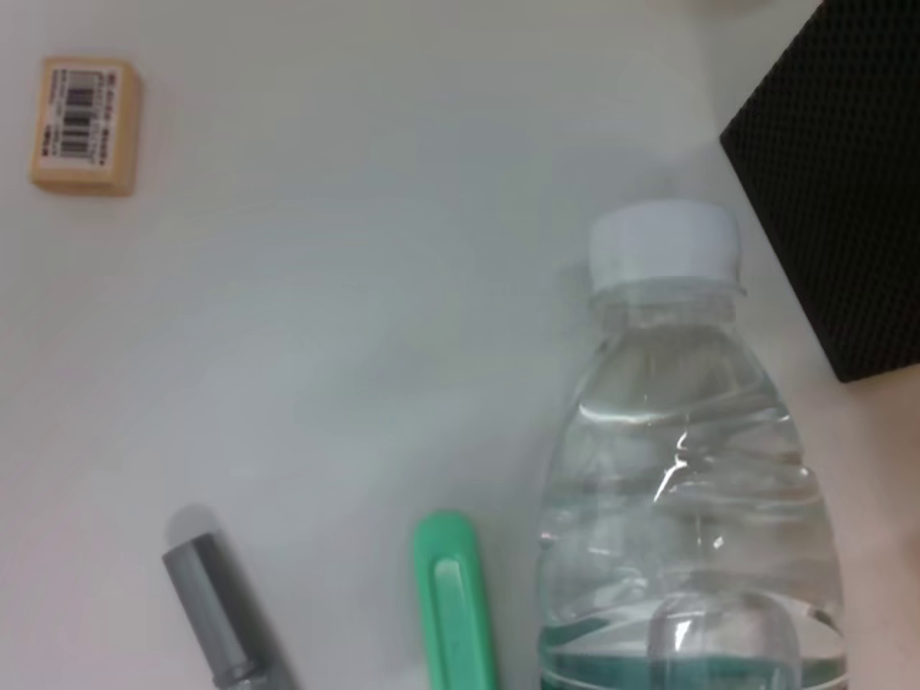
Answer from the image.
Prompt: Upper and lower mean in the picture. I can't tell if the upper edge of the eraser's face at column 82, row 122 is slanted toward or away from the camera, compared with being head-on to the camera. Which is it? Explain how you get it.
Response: Normal (right, down, forward): (0.02, -0.22, -0.98)
Result: away from the camera

